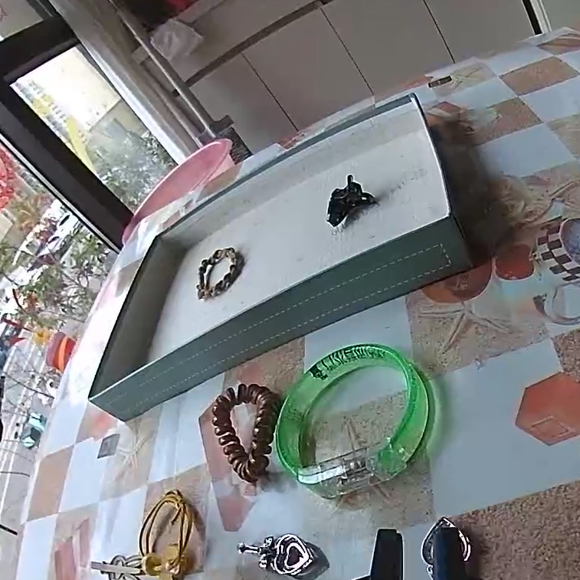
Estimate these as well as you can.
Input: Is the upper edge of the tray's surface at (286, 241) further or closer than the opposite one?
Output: Further
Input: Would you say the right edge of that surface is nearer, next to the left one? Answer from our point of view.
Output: Yes
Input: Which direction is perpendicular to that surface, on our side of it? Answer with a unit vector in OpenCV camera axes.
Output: x=-0.57, y=-0.65, z=-0.51
